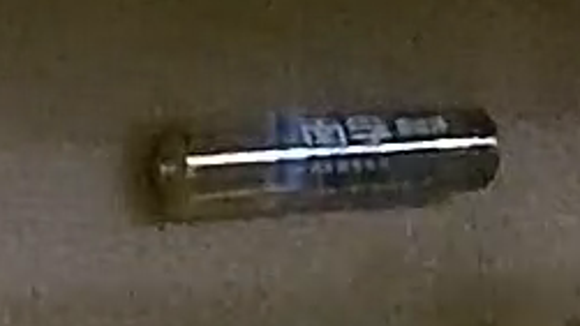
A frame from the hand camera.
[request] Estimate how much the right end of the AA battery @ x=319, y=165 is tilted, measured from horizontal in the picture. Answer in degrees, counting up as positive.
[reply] 4
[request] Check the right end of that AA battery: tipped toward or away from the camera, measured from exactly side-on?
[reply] Away from the camera.
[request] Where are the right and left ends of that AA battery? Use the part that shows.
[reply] x=501, y=151 and x=137, y=177
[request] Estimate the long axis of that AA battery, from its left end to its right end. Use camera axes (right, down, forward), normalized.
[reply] (0.90, -0.06, 0.44)
